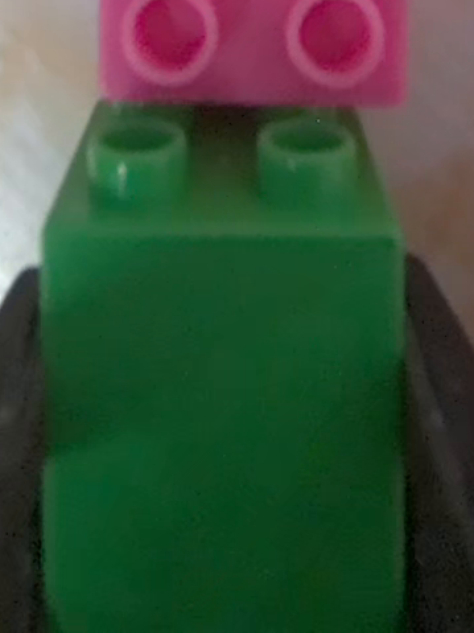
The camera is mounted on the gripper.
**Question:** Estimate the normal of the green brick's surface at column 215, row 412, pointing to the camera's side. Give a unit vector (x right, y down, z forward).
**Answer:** x=0.00, y=0.46, z=-0.89

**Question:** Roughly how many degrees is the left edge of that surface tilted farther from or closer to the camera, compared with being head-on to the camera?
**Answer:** farther from the camera by 1°

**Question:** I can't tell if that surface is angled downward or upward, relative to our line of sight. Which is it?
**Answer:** downward

